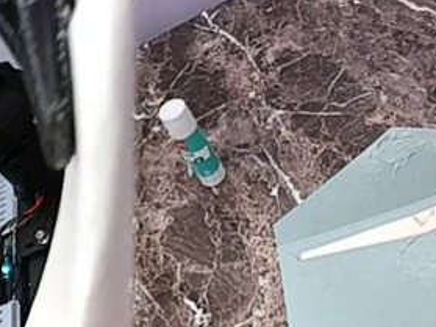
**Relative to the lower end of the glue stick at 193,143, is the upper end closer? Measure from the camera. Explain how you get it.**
Ends: upper 167,101; lower 218,185
Axis, lower to upper (right, down, forward): x=-0.35, y=-0.61, z=-0.71
Result: yes

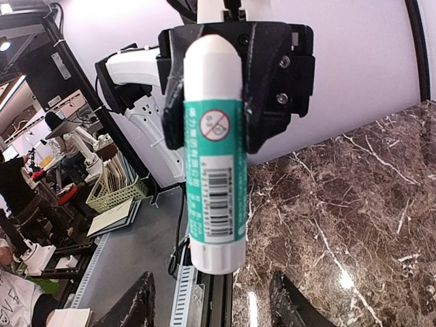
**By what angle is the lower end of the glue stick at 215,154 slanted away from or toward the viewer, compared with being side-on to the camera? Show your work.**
Ends: lower 217,274; upper 213,34
Axis, upper to lower (right, down, forward): x=0.01, y=0.98, z=0.22
Result: 14° away

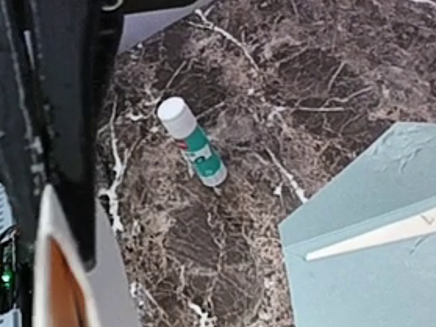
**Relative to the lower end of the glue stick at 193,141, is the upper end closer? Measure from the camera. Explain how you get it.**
Ends: upper 165,100; lower 220,183
Axis, lower to upper (right, down, forward): x=-0.38, y=-0.60, z=-0.71
Result: yes

